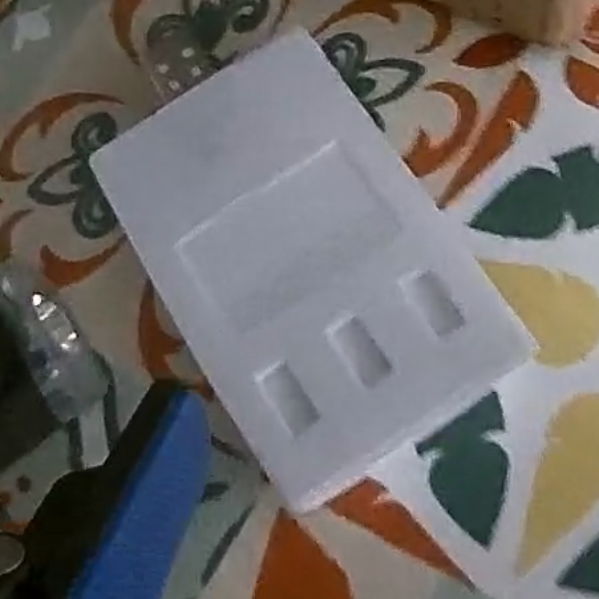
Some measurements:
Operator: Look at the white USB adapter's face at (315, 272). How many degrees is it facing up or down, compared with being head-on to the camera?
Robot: 15° up.
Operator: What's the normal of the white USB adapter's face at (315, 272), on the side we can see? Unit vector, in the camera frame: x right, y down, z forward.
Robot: [-0.17, -0.23, -0.96]
